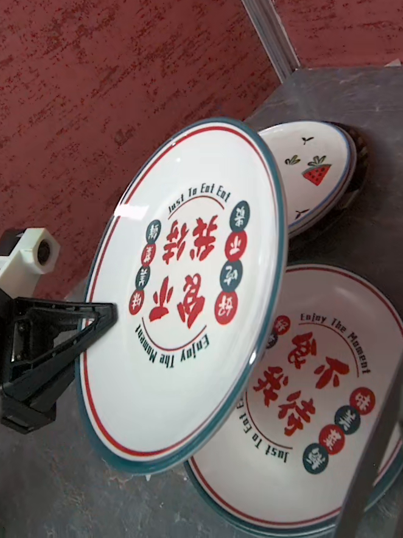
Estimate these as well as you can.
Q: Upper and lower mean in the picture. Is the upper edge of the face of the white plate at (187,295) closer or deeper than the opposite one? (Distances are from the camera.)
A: Deeper.
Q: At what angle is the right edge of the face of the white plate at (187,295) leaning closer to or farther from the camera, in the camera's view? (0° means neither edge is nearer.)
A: 53 degrees closer.
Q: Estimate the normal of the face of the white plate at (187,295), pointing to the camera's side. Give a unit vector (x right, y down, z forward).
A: [-0.75, -0.27, -0.60]
